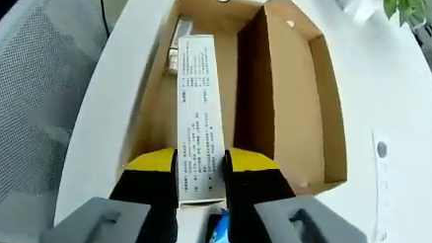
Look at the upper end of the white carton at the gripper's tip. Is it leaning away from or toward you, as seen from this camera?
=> Away from me.
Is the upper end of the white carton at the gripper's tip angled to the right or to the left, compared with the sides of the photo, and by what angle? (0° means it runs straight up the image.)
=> 2° to the left.
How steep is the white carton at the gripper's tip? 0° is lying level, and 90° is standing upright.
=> 0°.
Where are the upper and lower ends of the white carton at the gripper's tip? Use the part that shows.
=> column 196, row 35 and column 201, row 203
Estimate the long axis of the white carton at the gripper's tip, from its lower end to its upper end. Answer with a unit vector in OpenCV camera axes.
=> (-0.07, -0.95, 0.31)
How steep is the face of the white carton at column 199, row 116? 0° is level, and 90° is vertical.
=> 5°.
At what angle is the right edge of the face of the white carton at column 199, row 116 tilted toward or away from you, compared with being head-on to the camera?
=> 1° away from me.
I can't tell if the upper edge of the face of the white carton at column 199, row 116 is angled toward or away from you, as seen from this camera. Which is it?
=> Away from me.
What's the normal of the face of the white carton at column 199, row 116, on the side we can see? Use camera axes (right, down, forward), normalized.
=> (0.09, -0.31, -0.95)
